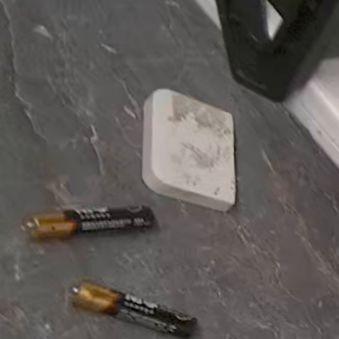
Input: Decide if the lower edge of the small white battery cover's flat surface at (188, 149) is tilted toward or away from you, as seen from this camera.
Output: toward
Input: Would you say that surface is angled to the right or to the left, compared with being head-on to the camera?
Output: right
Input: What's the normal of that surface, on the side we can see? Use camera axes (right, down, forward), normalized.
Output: x=0.40, y=-0.47, z=-0.79
